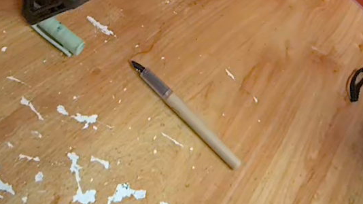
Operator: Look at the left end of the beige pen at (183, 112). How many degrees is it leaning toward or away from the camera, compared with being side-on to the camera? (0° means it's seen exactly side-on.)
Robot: 1° toward the camera.
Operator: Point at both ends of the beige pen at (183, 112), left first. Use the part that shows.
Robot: (132, 61) and (238, 166)
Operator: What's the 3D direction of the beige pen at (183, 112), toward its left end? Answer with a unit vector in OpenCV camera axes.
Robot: x=-0.74, y=-0.67, z=-0.01
